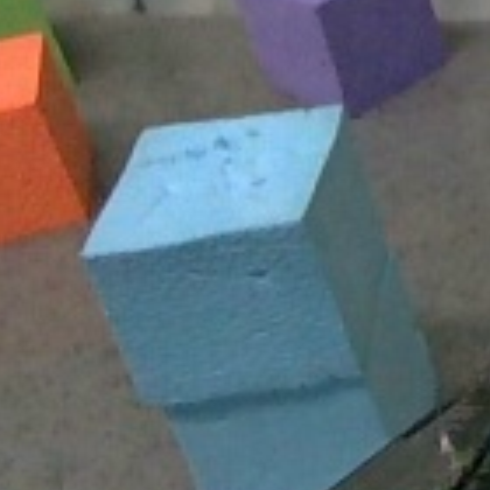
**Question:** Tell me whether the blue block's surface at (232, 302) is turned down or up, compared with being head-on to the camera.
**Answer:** Down.

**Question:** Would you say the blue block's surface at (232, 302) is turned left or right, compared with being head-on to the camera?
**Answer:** Left.

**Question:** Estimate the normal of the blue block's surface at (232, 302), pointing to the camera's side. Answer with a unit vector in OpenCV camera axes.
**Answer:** [-0.16, 0.64, -0.75]

